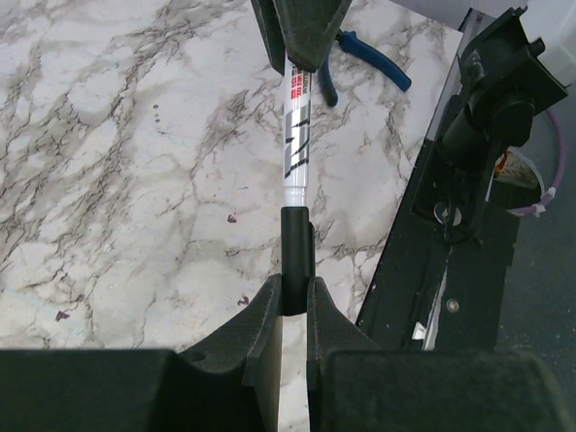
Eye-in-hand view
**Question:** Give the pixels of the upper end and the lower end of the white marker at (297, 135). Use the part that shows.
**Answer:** (299, 57) and (294, 206)

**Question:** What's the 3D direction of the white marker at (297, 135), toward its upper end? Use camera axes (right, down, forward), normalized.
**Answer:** (0.03, -1.00, -0.08)

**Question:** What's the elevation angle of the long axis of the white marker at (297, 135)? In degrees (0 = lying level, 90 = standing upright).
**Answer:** 36°

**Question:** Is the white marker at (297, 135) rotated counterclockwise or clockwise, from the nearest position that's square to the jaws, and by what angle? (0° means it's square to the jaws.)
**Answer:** clockwise by 3°

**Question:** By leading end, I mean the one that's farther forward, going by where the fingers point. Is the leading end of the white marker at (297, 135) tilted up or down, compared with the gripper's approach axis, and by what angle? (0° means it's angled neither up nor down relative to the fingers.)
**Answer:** up by 48°

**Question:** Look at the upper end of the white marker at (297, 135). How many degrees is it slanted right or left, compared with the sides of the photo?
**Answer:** right by 2°

